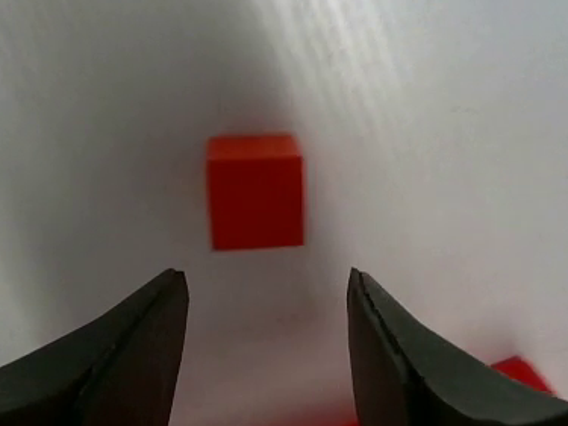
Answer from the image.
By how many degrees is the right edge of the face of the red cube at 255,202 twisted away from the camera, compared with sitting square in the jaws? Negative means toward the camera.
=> 4
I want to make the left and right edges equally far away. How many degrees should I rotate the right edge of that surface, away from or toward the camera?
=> Turn it toward the camera by 1°.
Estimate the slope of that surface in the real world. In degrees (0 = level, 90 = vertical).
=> 2°.
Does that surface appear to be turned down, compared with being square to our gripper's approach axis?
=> Nope.
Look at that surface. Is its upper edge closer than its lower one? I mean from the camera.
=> Yep.
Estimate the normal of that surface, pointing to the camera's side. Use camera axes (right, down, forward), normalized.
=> x=0.06, y=0.34, z=-0.94
